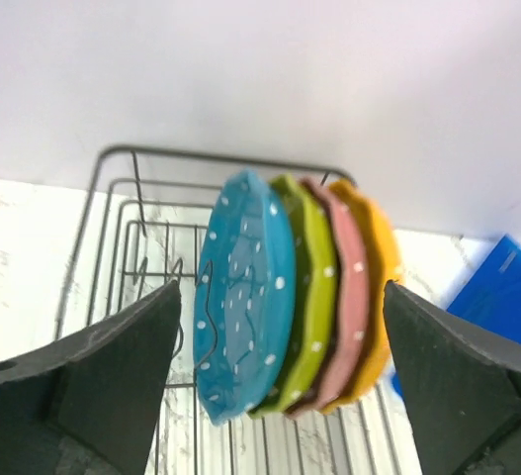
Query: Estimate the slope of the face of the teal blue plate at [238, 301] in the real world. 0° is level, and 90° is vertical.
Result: 81 deg
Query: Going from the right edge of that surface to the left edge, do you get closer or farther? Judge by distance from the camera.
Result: farther
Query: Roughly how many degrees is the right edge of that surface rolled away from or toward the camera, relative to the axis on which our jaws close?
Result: 64 deg toward
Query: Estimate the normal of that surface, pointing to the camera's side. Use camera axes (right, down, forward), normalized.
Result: x=-0.92, y=-0.11, z=-0.37
